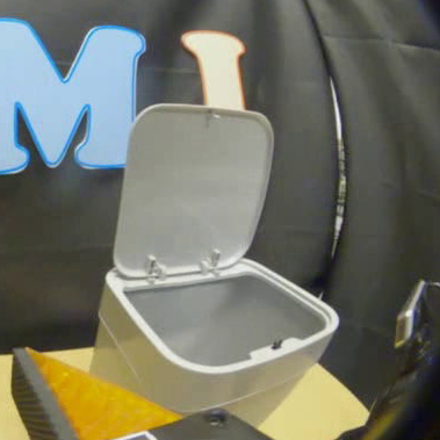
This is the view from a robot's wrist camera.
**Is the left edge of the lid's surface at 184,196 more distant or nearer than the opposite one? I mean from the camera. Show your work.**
Normal (right, down, forward): (0.56, 0.29, -0.78)
Result: Nearer.

